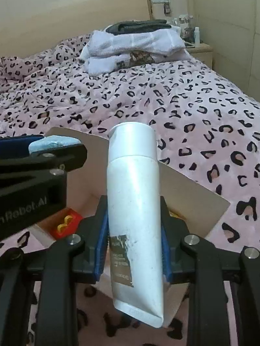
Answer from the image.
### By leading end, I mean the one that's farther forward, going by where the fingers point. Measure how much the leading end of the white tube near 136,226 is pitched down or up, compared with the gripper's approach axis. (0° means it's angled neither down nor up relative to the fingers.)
Up by 49 deg

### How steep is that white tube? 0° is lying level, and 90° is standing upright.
23 deg

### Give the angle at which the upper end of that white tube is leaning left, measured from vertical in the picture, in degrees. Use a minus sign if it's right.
1

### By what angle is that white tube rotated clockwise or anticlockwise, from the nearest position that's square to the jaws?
Anticlockwise by 1 deg

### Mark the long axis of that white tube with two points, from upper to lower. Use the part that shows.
133,122 and 138,328

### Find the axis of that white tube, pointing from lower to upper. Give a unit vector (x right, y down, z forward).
x=-0.02, y=-0.95, z=0.32

